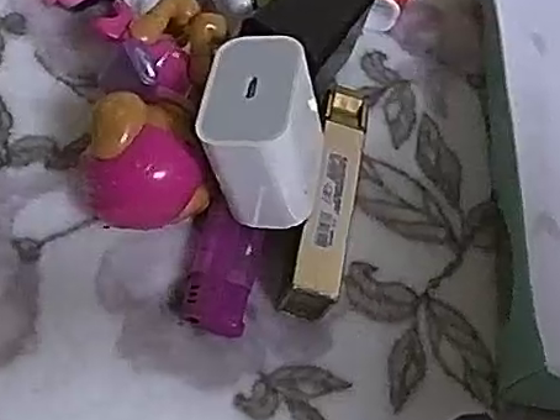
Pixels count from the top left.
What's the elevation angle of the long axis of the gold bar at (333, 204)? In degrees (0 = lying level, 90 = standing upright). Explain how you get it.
Ends: upper (353, 90); lower (308, 317)
Axis, lower to upper (right, down, forward): x=0.20, y=-0.83, z=0.53
Up: x=0.22, y=-0.47, z=-0.85
Result: 1°

